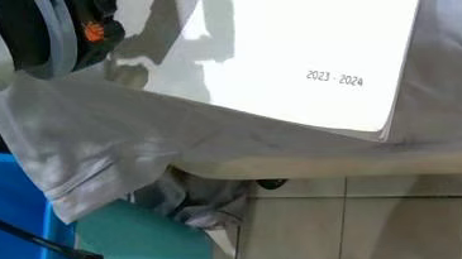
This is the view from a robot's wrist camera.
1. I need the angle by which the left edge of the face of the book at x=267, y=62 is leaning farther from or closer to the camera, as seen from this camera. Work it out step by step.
Normal (right, down, forward): x=-0.52, y=0.13, z=-0.85
Result: farther by 27 degrees
